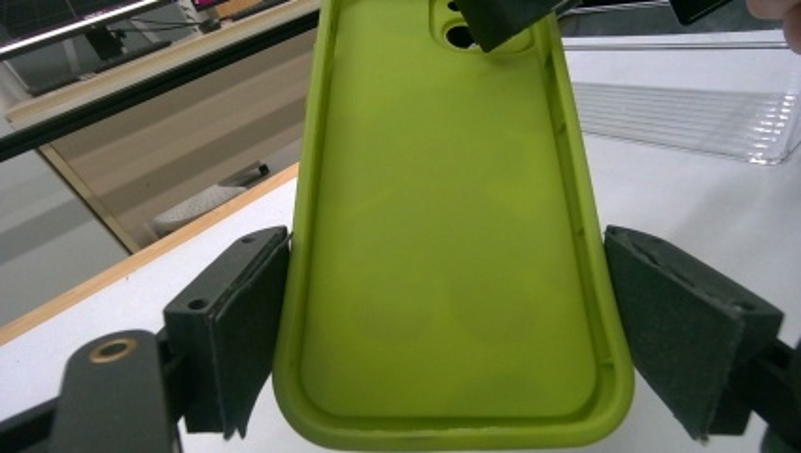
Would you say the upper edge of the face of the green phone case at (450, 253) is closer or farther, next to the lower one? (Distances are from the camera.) Farther.
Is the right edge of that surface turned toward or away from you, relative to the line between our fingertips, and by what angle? 1 degree away.
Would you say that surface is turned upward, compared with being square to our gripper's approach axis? Yep.
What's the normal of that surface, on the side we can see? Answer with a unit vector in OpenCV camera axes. (0.01, -0.39, -0.92)
